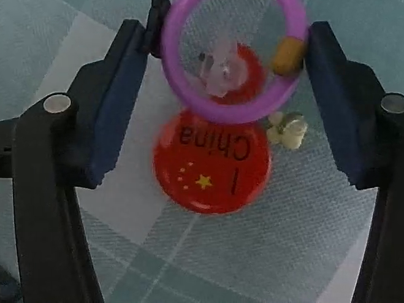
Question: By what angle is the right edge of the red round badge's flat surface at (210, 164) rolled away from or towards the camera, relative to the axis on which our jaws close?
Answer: towards the camera by 5°

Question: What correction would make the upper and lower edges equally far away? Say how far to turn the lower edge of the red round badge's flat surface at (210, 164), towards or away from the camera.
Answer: turn it towards the camera by 7°

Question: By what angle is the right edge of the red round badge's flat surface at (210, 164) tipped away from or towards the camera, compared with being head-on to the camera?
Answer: towards the camera by 7°

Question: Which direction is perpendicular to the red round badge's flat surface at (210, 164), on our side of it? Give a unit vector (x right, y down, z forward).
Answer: [-0.15, 0.09, -0.98]

